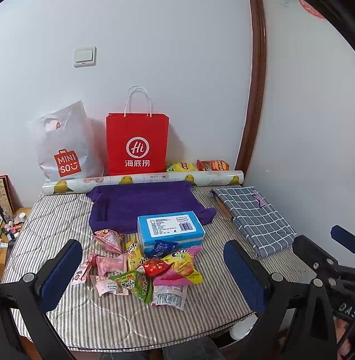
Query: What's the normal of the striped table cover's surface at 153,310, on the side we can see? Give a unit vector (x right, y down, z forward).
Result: [0.14, -0.88, -0.46]
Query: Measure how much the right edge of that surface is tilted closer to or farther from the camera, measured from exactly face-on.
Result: farther from the camera by 4 degrees
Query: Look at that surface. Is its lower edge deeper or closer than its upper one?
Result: closer
